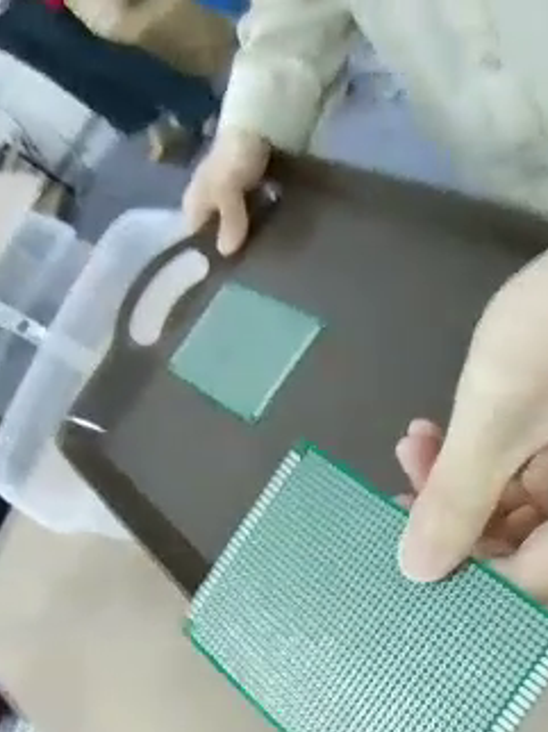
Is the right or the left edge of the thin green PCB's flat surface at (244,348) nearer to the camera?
right
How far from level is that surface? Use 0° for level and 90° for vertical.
2 degrees
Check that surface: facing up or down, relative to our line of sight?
up
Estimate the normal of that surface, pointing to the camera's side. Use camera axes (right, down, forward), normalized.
(-0.57, -0.46, -0.68)
